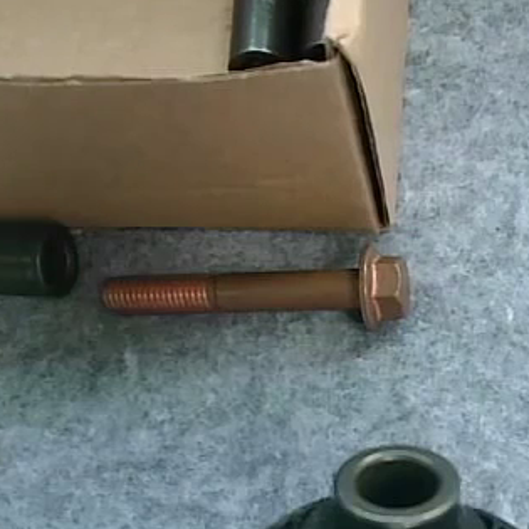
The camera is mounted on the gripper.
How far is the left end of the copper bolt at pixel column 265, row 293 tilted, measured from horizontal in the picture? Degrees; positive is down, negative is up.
2
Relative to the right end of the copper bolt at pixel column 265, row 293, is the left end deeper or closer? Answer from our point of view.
Deeper
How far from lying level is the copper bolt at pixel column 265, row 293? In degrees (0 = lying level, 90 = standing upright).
0 deg
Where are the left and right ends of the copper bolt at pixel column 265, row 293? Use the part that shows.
column 104, row 298 and column 410, row 287
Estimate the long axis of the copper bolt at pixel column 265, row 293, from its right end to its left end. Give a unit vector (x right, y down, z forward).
[-0.95, 0.06, 0.32]
